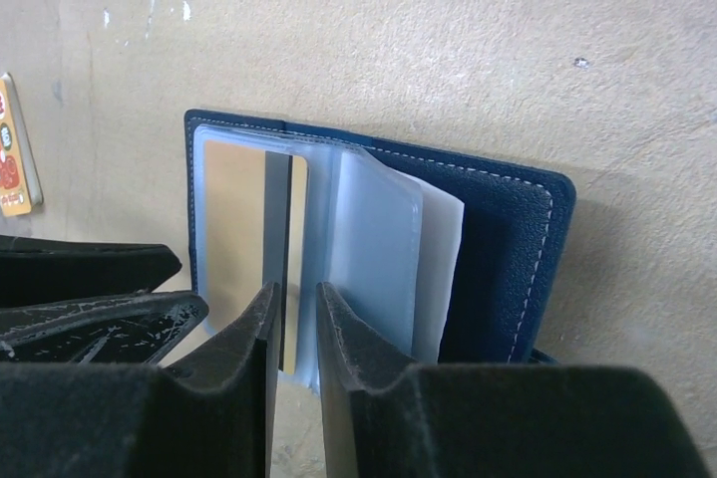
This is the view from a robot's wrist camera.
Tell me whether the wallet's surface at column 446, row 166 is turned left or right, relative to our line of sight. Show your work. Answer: Normal (right, down, forward): (-0.54, 0.21, -0.81)
Result: Left
